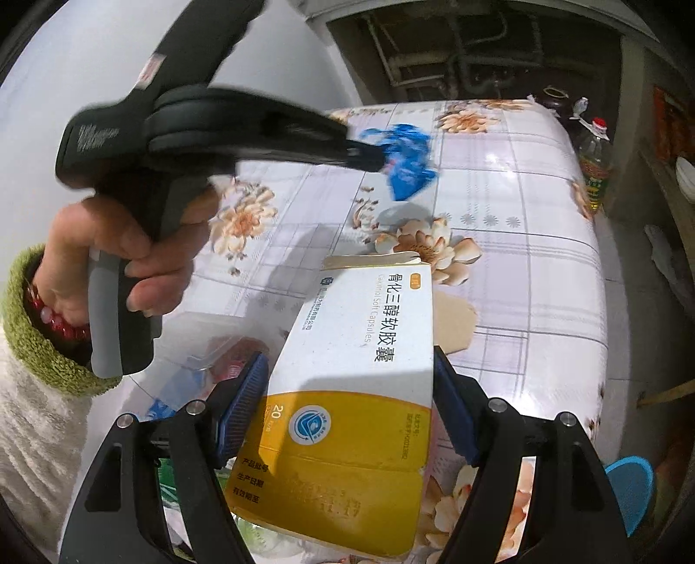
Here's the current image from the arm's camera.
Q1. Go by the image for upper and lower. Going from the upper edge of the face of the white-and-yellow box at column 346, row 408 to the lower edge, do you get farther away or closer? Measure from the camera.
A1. closer

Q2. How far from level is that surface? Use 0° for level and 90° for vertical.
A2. 21 degrees

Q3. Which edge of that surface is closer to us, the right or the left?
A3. right

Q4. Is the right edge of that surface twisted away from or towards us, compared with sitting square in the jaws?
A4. towards

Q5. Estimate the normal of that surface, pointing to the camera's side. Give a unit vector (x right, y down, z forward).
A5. x=-0.21, y=-0.76, z=-0.61

